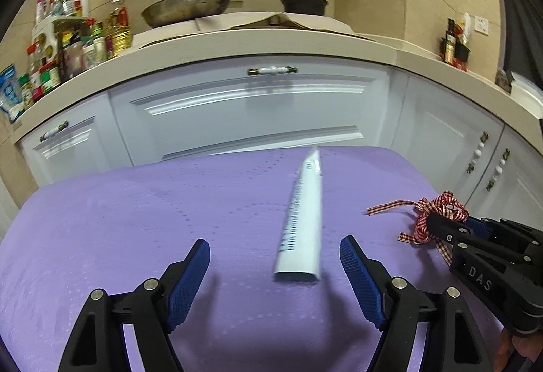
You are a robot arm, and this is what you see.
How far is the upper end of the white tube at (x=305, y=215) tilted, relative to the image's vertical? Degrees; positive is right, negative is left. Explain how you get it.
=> Ends: upper (x=313, y=147); lower (x=294, y=282)
Result: 8
